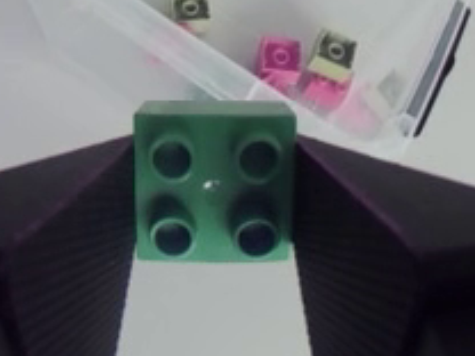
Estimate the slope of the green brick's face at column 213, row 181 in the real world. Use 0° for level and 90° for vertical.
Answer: 37 degrees
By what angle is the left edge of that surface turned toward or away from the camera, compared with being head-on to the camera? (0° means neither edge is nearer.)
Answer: 0 degrees
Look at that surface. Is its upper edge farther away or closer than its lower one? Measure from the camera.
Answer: Closer
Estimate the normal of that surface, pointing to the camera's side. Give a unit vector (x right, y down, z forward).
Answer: [0.04, 0.32, -0.95]
